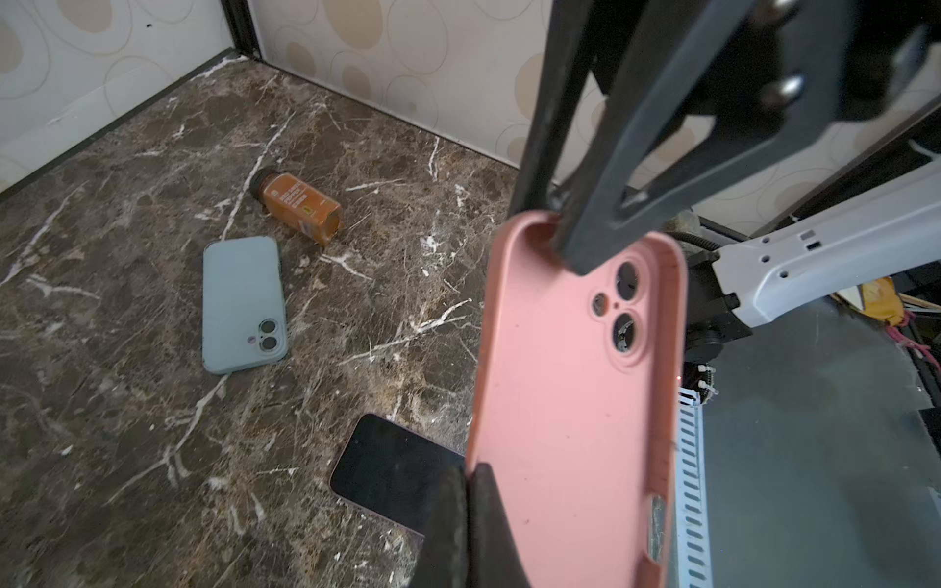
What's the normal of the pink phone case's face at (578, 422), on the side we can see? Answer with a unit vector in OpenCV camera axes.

x=0.37, y=0.02, z=-0.93

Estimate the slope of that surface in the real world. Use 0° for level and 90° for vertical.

32 degrees.

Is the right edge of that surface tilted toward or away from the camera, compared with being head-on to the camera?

Away from the camera.

